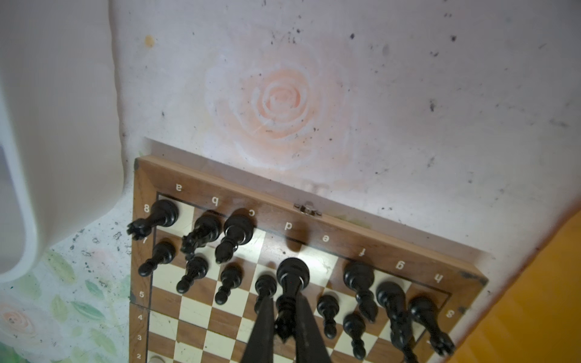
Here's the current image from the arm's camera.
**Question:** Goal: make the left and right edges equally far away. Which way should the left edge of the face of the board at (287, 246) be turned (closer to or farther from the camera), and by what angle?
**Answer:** Turn it closer to the camera by 7°

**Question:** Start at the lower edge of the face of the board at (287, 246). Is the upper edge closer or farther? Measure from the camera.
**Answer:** Closer

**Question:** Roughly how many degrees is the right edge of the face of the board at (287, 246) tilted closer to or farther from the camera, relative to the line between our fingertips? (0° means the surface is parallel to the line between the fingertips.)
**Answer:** Closer by 7°

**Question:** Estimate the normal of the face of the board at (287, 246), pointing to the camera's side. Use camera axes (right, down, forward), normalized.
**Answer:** (-0.09, 0.27, -0.96)

